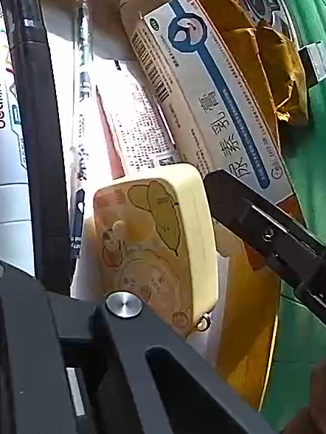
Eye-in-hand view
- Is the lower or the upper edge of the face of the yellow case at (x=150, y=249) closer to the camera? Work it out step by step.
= Normal (right, down, forward): x=-0.58, y=0.29, z=-0.76
Result: Upper
